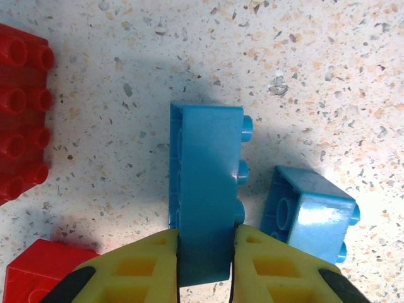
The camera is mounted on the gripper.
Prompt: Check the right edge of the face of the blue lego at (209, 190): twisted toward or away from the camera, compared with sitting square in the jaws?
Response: Away.

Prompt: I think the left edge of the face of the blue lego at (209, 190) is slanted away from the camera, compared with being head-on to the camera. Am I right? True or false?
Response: False.

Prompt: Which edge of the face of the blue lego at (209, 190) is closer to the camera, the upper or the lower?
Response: Upper.

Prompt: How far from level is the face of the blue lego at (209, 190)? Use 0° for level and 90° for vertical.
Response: 10 degrees.

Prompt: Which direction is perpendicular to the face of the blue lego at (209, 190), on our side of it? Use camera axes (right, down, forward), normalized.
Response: (0.16, 0.25, -0.95)

